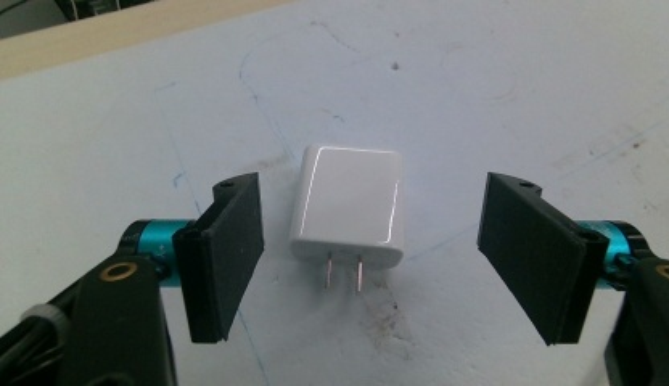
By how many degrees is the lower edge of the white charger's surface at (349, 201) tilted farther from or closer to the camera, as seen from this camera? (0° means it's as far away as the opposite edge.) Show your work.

Normal (right, down, forward): (0.02, -0.52, -0.86)
Result: 30° closer to the camera

